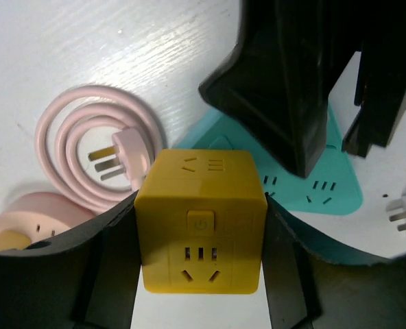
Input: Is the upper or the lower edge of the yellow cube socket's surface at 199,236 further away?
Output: the lower edge
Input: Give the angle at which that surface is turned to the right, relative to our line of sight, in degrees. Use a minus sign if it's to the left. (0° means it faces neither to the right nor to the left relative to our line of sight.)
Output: -4
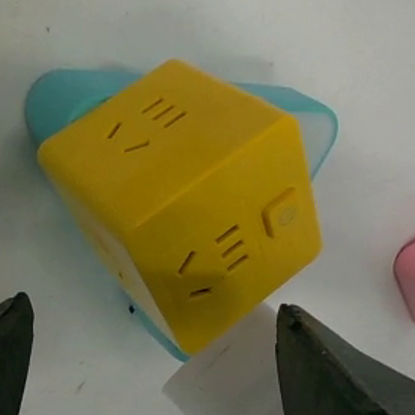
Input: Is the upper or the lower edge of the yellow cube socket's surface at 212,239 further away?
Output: the lower edge
